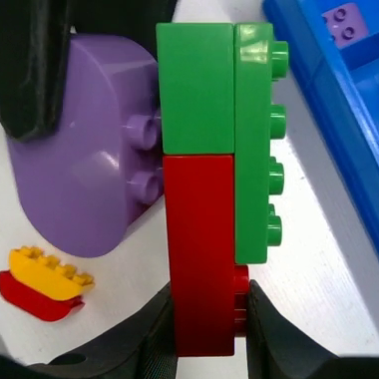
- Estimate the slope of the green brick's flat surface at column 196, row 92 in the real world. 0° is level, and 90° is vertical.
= 18°
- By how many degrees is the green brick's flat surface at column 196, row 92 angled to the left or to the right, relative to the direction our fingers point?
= 2° right
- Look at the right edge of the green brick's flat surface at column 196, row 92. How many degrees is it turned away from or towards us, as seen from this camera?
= 3° towards
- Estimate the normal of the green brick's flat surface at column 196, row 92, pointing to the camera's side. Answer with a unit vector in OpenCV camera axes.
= [-0.07, 0.18, -0.98]
